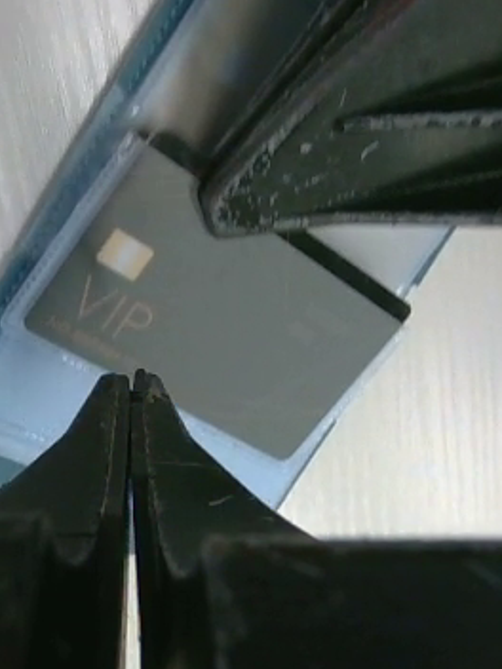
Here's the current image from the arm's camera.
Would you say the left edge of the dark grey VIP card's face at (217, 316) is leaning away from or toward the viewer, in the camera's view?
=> toward
